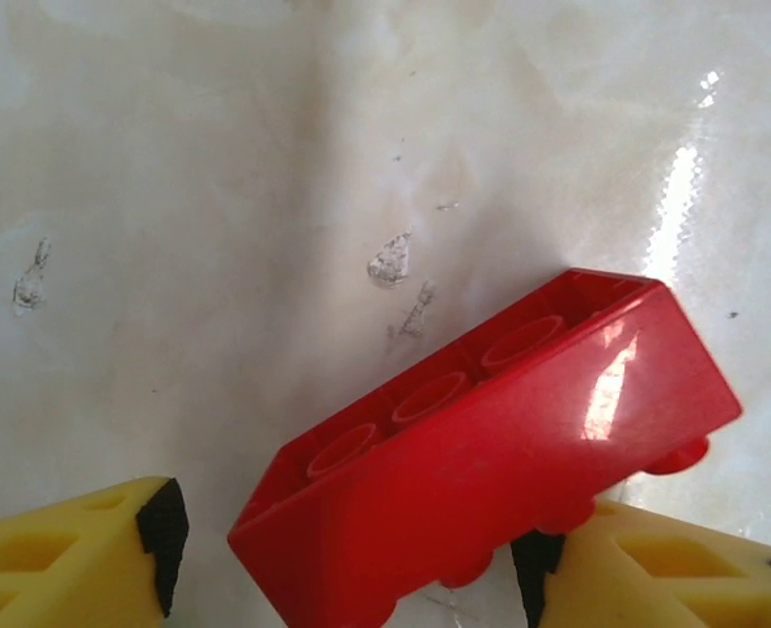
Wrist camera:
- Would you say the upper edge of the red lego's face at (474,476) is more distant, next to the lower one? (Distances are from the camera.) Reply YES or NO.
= NO
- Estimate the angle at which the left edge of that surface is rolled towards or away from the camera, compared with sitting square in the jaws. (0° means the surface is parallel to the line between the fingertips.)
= 7° away
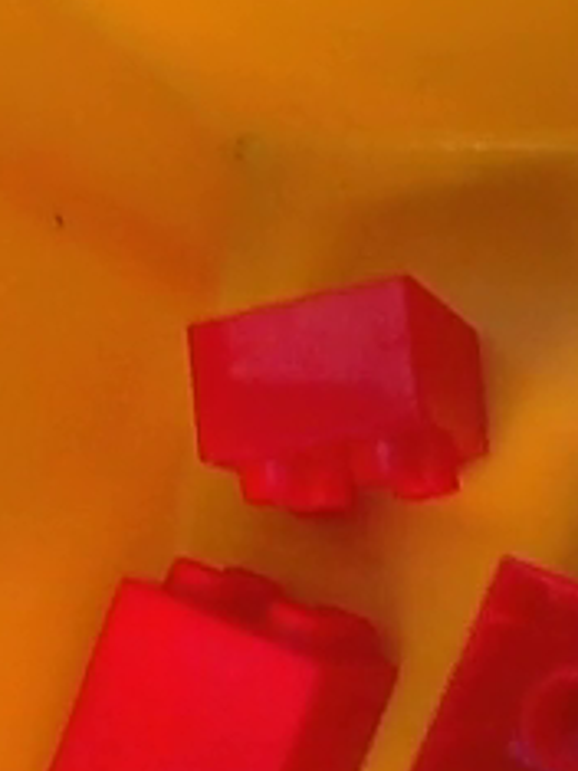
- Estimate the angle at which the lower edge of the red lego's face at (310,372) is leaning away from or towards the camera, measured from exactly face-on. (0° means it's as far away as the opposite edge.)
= 7° towards
